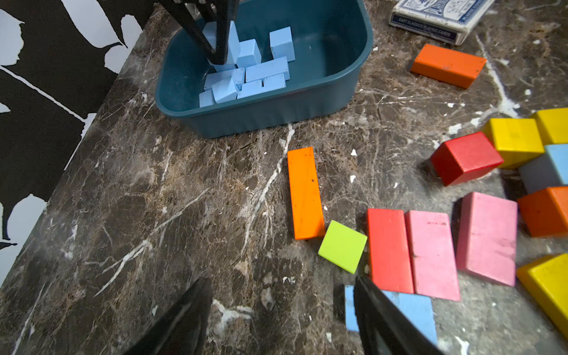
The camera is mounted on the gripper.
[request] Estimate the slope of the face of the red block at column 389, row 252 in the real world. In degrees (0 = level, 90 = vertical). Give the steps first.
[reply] Normal (right, down, forward): x=-0.21, y=-0.38, z=-0.90
Up: x=-0.22, y=-0.37, z=-0.90
Result: 1 degree
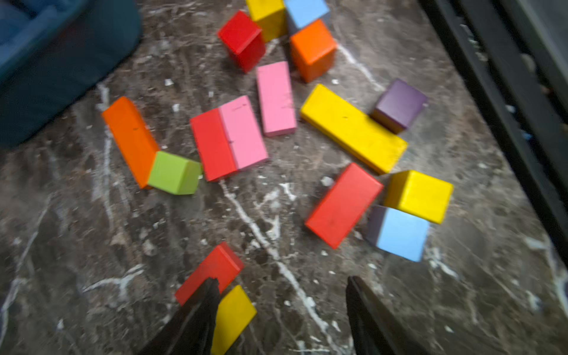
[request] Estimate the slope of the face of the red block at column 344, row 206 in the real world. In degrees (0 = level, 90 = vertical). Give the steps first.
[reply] Normal (right, down, forward): x=-0.10, y=-0.06, z=-0.99
Up: x=-0.10, y=-0.06, z=-0.99
Result: 0 degrees
